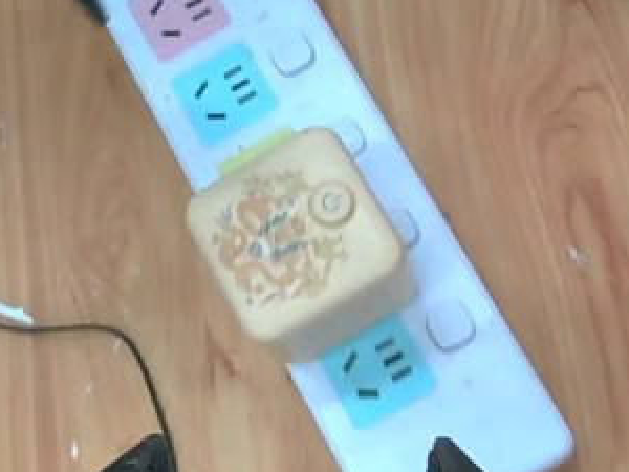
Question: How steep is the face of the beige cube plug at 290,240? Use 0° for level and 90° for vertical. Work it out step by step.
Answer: Normal (right, down, forward): x=-0.17, y=-0.26, z=-0.95
Up: x=-0.15, y=-0.27, z=-0.95
Result: 1°

